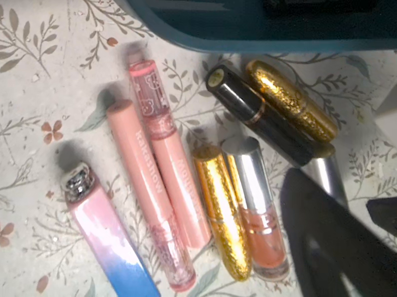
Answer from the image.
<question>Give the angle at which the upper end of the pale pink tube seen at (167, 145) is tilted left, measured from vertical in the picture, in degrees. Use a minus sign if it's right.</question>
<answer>18</answer>
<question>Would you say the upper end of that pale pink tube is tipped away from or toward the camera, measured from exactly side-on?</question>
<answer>toward the camera</answer>
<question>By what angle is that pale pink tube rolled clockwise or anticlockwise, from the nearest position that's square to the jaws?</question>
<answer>anticlockwise by 21°</answer>
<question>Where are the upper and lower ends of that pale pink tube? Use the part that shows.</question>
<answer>(139, 61) and (201, 248)</answer>
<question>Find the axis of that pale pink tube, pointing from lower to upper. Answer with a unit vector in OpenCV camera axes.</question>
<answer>(-0.27, -0.84, -0.48)</answer>
